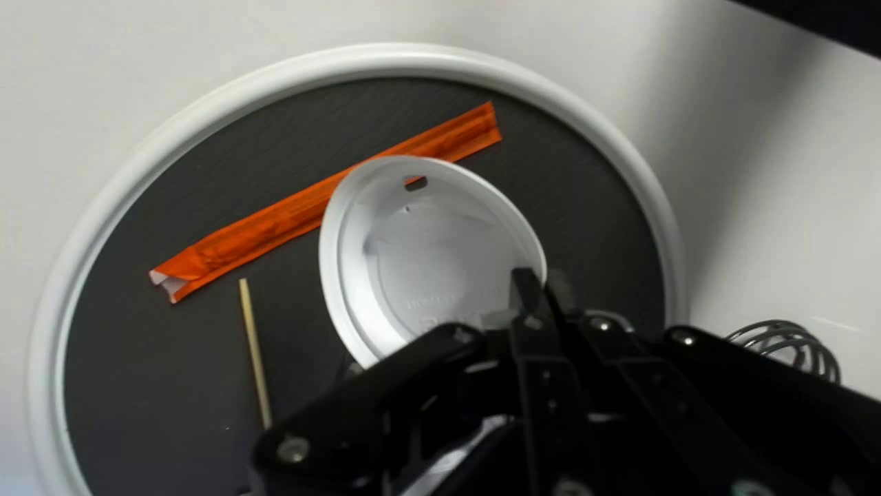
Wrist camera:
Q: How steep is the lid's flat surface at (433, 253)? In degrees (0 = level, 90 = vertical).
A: 37 degrees.
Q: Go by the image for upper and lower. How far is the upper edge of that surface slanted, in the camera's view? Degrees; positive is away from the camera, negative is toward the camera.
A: -5
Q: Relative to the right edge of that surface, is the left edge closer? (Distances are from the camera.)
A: Nope.
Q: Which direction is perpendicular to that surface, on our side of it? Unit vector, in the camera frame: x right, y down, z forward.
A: [-0.31, 0.07, -0.95]
